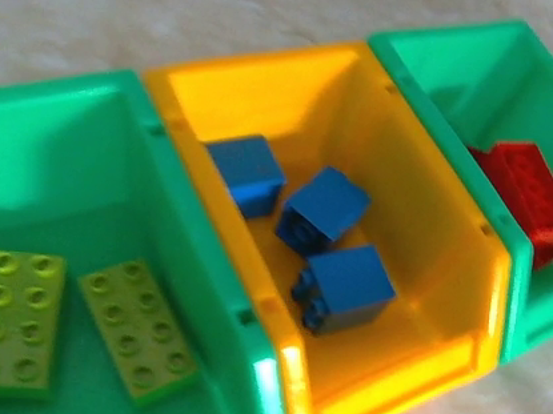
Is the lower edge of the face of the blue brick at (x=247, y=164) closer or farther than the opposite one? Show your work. Normal (right, down, forward): [0.21, -0.57, -0.79]
Result: Closer.
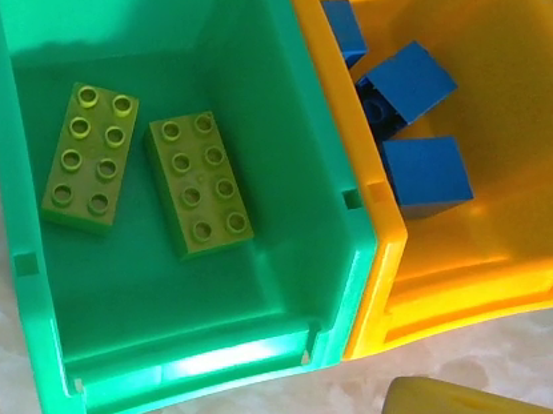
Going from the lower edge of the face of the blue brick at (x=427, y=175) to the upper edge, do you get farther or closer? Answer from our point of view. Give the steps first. Normal (right, down, forward): [0.39, -0.27, -0.88]
Result: Farther.
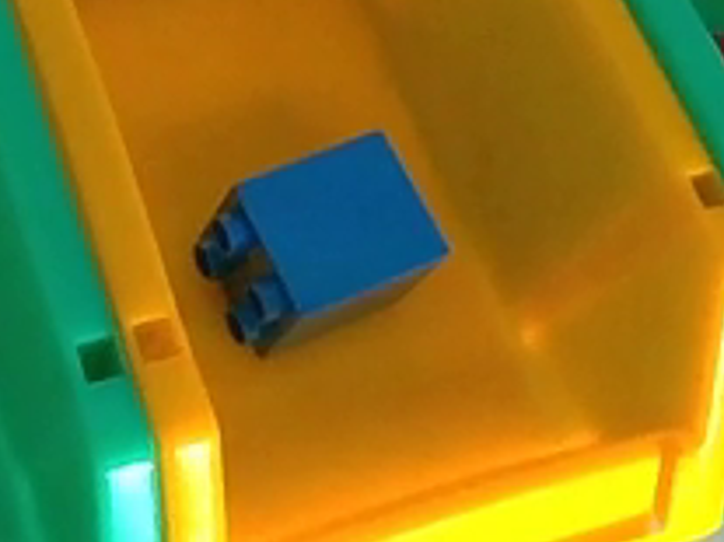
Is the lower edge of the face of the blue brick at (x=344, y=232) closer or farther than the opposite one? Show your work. Normal (right, down, forward): [0.32, -0.33, -0.89]
Result: Closer.
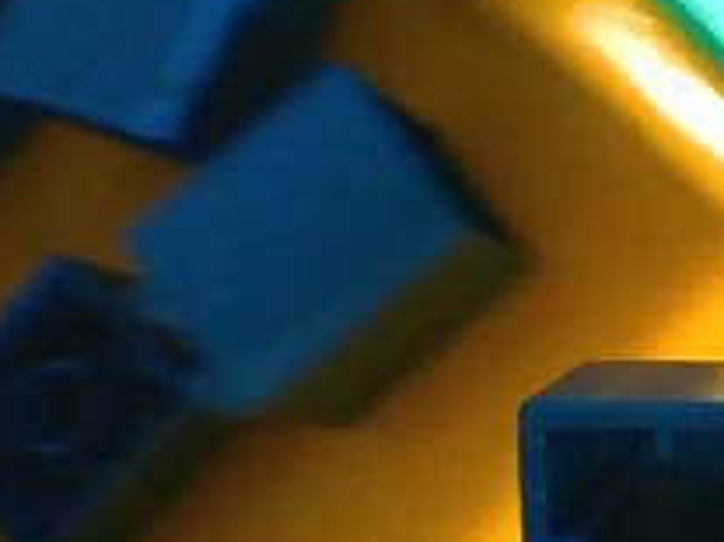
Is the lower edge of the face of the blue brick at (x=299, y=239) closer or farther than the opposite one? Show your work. Normal (right, down, forward): [-0.40, -0.14, -0.90]
Result: Closer.
